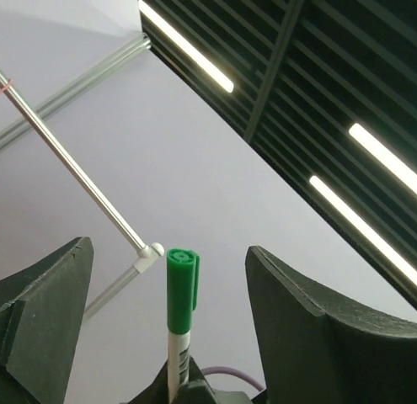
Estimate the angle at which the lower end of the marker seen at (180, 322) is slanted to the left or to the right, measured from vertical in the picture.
3° left
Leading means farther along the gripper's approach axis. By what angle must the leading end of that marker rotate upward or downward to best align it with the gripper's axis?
turn it 70° down
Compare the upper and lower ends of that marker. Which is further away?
lower
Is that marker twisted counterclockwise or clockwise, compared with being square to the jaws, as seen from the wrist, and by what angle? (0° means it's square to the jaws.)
1° CW
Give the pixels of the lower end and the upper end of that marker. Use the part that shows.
(176, 403) and (185, 249)
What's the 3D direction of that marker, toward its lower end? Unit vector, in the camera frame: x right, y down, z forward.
(-0.08, 0.87, 0.49)
